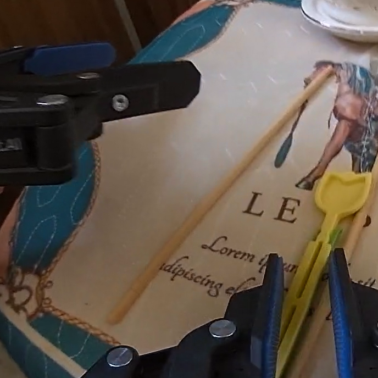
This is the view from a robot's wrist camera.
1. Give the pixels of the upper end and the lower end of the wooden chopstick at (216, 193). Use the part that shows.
(332, 68) and (109, 324)
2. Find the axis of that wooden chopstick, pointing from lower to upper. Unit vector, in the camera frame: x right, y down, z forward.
[0.66, -0.71, 0.25]
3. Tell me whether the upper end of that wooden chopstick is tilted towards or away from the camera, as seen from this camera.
Away
